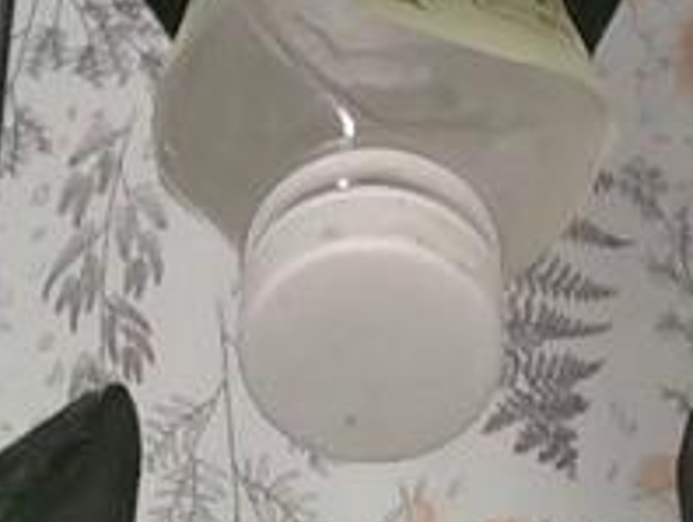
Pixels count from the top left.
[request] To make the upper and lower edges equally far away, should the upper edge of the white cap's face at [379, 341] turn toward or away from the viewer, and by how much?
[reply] turn it away from the viewer by 29°
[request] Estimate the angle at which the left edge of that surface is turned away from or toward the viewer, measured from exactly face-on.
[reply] 0°
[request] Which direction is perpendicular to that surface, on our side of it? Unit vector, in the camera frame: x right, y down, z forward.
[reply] (-0.03, 0.44, -0.90)
